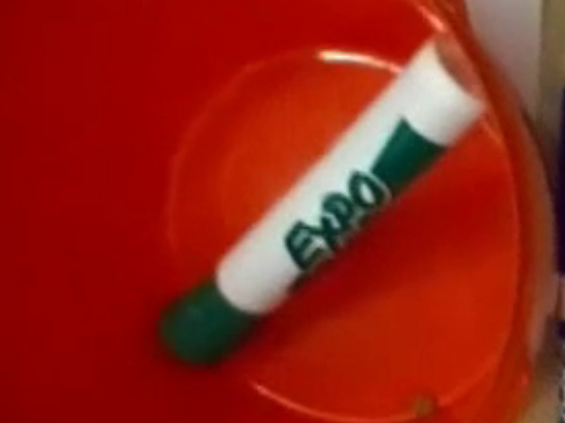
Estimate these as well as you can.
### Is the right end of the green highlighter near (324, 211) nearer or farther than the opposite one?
Nearer.

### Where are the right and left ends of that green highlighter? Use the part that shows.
(468, 67) and (176, 357)

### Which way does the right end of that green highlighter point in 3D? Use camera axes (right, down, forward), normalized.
(0.54, -0.58, -0.61)

